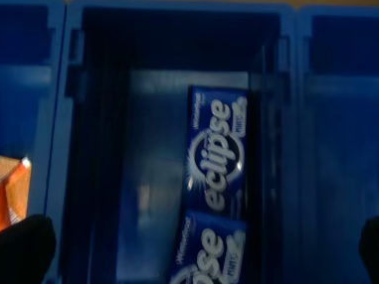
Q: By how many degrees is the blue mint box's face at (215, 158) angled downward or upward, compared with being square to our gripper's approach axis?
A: Up by 41 deg
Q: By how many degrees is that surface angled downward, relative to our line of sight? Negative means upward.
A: -6
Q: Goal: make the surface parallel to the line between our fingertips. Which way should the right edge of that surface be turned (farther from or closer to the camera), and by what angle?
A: Turn it farther from the camera by 3 deg
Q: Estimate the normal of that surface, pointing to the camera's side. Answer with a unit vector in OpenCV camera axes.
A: [-0.13, -0.15, -0.98]
